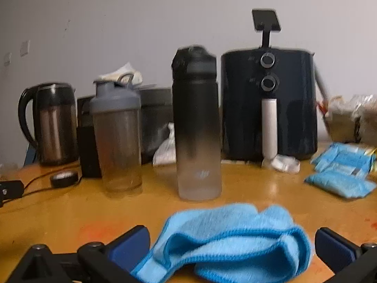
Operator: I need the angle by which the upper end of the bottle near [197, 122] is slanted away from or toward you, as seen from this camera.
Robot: 7 deg toward
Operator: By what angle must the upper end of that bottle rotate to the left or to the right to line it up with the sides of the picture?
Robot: turn it 4 deg right
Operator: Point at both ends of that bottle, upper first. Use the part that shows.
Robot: [193, 45] and [203, 200]
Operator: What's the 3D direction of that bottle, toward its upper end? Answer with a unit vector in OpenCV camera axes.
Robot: x=-0.08, y=-0.98, z=-0.17
